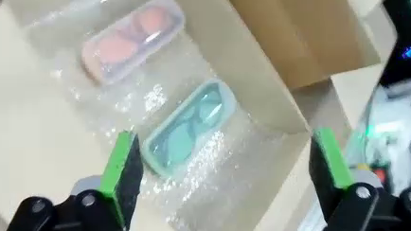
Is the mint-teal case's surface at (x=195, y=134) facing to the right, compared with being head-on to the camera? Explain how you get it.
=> Normal (right, down, forward): x=0.59, y=-0.04, z=-0.81
Result: Yes
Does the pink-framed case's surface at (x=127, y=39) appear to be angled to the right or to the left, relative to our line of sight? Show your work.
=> Normal (right, down, forward): x=0.55, y=-0.02, z=-0.83
Result: Right
